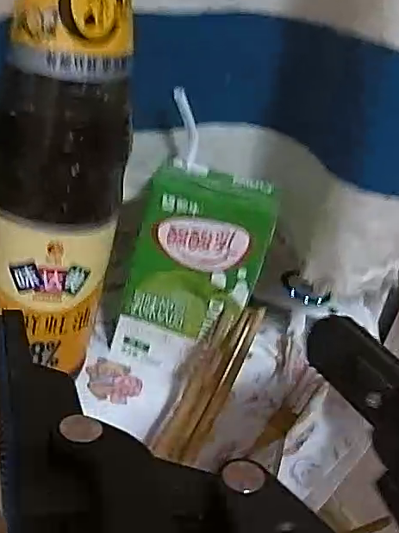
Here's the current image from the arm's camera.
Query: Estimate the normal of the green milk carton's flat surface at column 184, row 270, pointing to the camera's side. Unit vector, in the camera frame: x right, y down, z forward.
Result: (-0.14, 0.44, -0.89)
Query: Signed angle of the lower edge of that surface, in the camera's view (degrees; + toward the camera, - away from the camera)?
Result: -27
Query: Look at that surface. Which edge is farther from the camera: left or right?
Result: The left edge.
